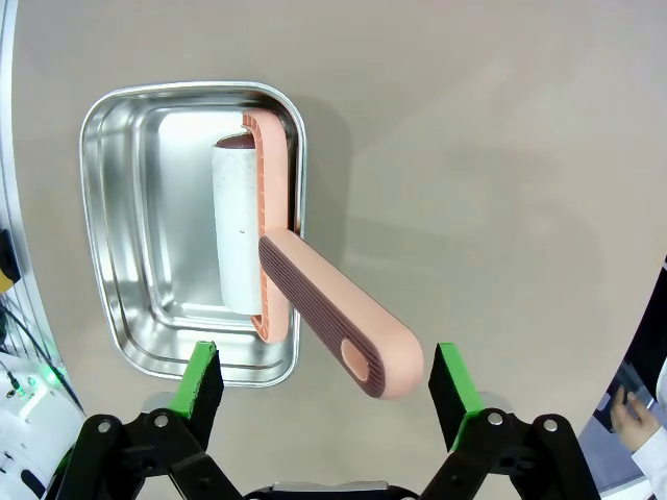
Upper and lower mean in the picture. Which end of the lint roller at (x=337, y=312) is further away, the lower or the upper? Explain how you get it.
Ends: lower (x=410, y=390); upper (x=265, y=232)
Axis, upper to lower (right, down, forward): (0.47, 0.40, -0.79)
Result: upper
